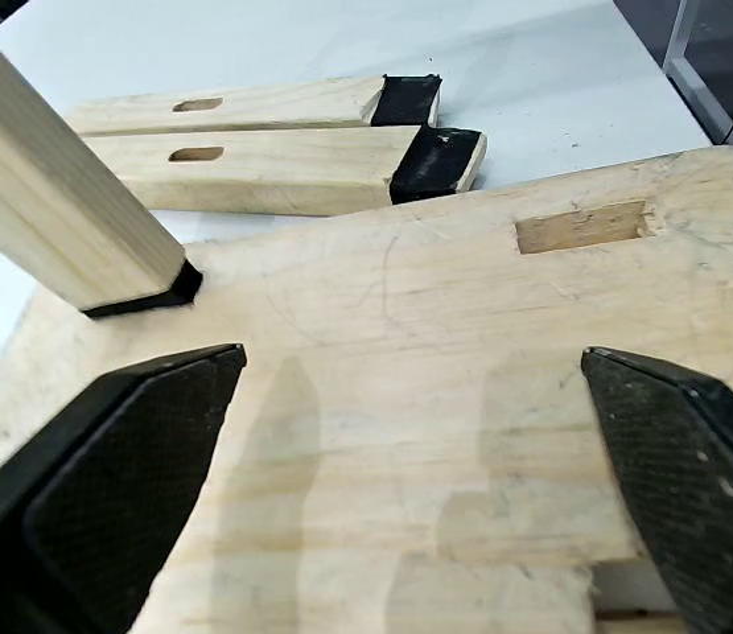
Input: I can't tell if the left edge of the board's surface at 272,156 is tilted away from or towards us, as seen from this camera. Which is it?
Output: away from us
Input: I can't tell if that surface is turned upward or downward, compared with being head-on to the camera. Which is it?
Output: upward
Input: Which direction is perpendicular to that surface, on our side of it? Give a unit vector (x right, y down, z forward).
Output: (-0.28, -0.54, -0.80)
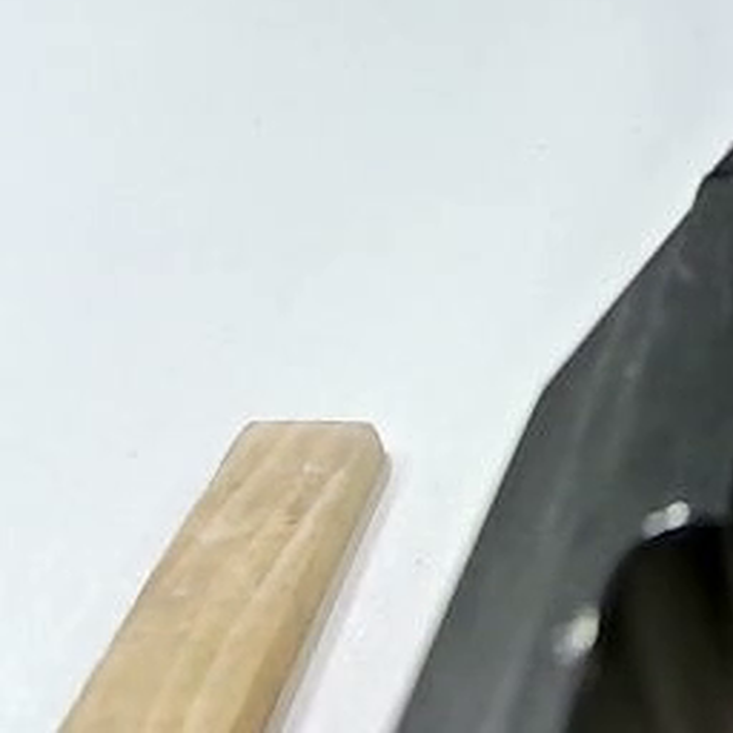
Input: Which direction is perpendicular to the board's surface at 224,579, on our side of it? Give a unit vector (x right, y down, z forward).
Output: (-0.22, -0.67, -0.71)
